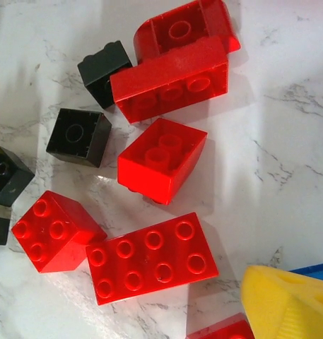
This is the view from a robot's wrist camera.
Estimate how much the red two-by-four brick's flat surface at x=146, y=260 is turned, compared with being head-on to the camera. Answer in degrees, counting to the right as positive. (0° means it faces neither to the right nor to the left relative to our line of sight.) -13
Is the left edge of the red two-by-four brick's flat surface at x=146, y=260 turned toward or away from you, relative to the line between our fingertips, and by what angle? away by 21 degrees
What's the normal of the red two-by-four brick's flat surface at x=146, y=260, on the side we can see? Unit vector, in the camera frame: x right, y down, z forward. [-0.18, -0.29, -0.94]
